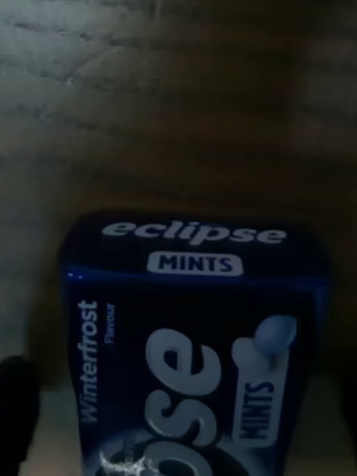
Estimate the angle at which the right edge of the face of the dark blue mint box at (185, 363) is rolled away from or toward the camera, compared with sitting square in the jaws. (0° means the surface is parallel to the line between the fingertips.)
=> 0 deg.
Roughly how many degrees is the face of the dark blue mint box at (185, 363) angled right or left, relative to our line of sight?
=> 3 deg left.
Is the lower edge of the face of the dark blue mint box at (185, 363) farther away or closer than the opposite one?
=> Farther away.
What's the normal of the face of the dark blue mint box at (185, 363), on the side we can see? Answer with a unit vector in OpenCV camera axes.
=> x=-0.05, y=0.34, z=-0.94
